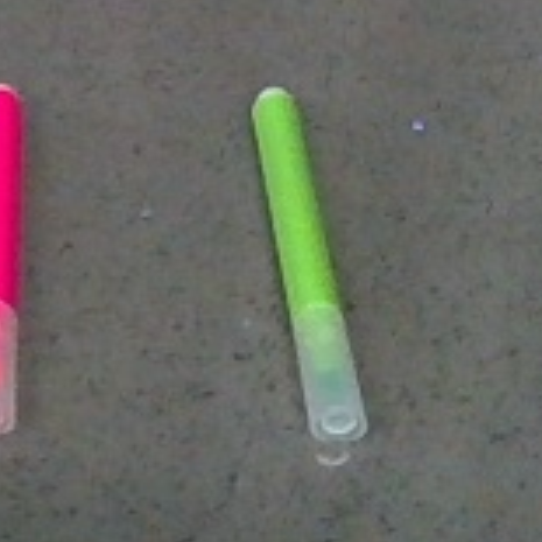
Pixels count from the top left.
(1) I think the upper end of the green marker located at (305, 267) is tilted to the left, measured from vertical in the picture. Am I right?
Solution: Yep.
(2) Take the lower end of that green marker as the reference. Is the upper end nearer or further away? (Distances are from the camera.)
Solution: Further away.
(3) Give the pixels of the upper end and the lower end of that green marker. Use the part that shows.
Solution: (269, 88) and (344, 461)
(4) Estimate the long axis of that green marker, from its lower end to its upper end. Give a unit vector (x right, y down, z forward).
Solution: (-0.12, -0.76, 0.63)
